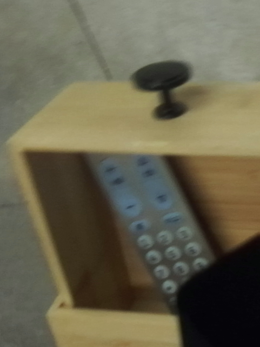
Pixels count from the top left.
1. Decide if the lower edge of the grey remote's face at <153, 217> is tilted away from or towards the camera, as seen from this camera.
away from the camera
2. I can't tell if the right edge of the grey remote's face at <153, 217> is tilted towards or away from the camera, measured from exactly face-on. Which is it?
towards the camera
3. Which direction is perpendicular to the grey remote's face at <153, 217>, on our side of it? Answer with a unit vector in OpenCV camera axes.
x=-0.41, y=0.48, z=-0.77
